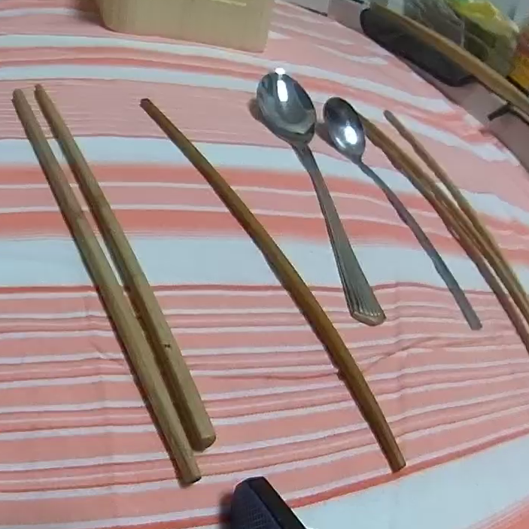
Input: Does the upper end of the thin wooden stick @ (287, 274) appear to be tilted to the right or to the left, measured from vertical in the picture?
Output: left
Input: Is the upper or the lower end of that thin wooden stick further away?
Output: upper
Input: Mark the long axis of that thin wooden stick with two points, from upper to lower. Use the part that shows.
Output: (142, 100) and (399, 470)
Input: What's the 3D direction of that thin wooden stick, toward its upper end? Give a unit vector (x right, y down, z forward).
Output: x=-0.49, y=-0.68, z=0.54
